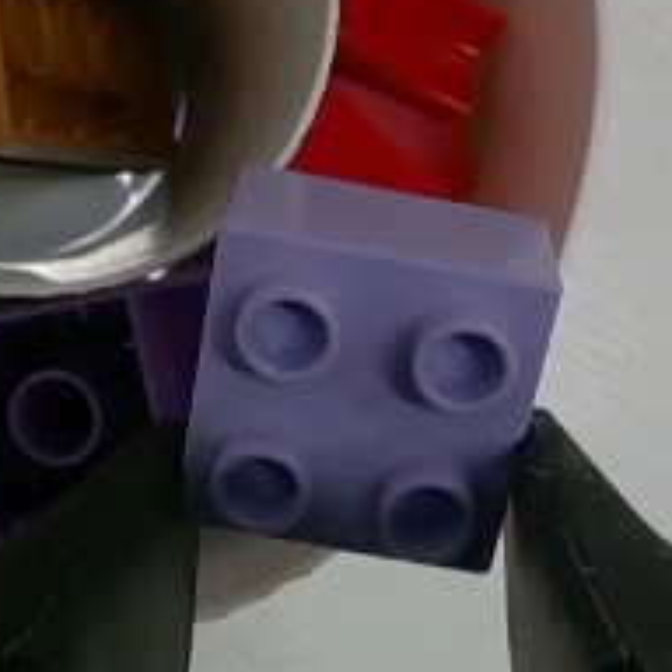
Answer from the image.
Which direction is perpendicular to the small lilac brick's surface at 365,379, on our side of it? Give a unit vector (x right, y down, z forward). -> [-0.06, 0.29, -0.96]
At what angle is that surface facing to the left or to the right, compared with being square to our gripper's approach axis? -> 1° left.
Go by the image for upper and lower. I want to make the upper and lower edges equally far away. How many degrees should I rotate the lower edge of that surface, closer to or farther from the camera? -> Turn it 19° closer to the camera.
